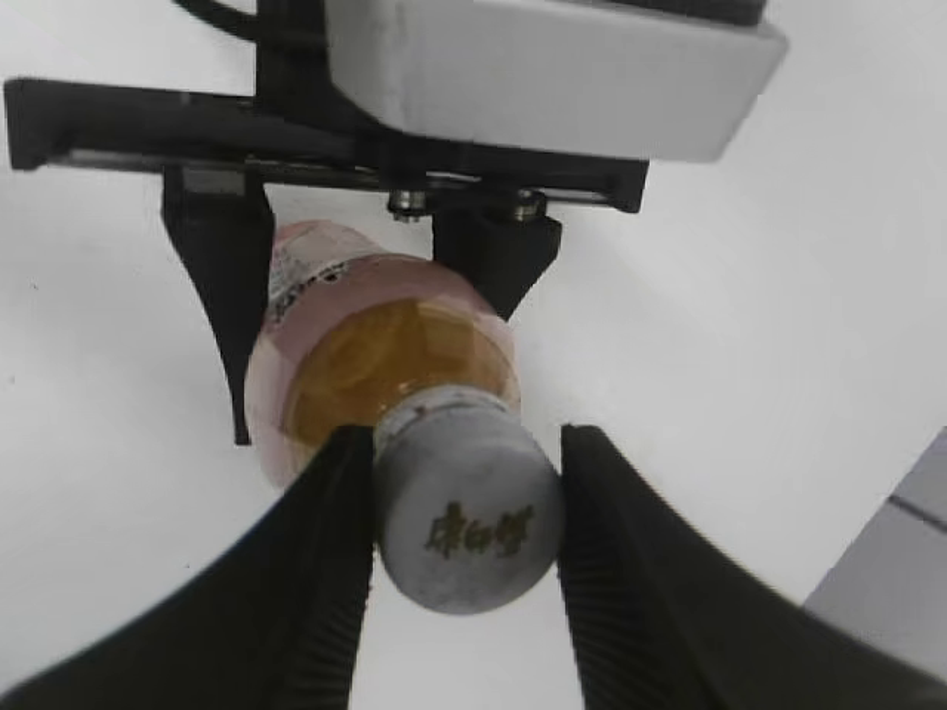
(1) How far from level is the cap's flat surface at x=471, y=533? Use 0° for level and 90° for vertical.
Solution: 6°
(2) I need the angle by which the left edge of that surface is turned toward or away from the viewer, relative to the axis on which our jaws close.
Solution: 13° toward
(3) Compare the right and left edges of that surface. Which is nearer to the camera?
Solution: left
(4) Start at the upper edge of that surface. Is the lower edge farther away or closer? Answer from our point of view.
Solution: farther away
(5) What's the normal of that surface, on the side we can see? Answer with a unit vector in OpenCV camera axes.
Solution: (0.25, 0.25, -0.93)
